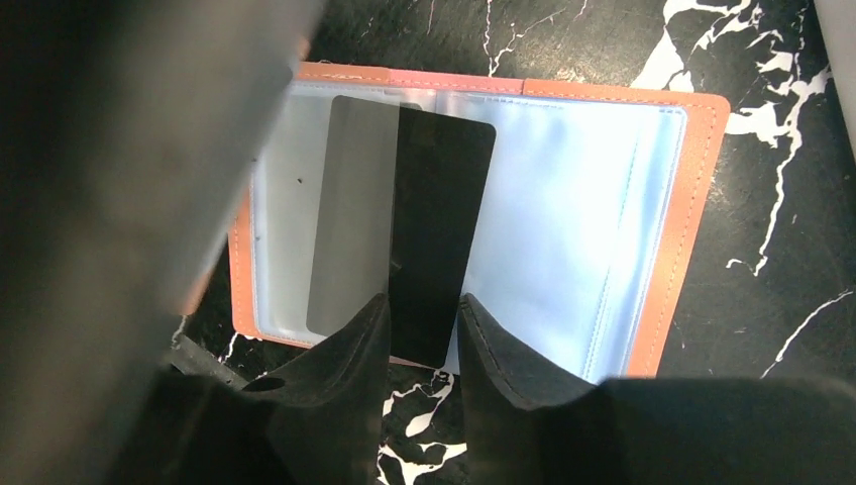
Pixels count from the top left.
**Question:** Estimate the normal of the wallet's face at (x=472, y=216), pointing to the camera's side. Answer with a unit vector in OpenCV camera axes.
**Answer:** (-0.16, 0.24, -0.96)

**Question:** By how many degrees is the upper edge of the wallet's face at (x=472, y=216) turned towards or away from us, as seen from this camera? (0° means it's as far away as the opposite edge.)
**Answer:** 11 degrees towards

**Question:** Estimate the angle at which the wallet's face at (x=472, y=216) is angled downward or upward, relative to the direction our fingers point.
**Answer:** 35 degrees up

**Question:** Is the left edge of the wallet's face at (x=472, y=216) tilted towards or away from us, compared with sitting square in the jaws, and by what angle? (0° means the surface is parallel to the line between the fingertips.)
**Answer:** 10 degrees away

